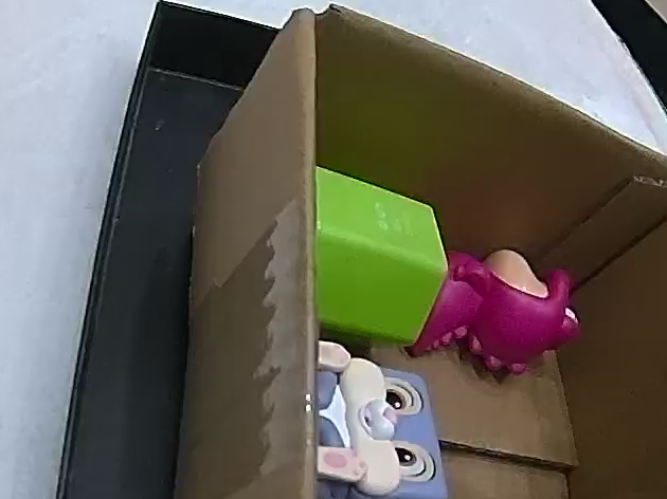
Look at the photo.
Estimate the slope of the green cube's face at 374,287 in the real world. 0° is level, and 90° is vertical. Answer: 54 deg
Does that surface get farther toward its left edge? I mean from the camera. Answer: no
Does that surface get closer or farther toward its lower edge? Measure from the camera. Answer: farther
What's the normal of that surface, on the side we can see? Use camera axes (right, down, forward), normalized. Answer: x=0.34, y=0.37, z=-0.86
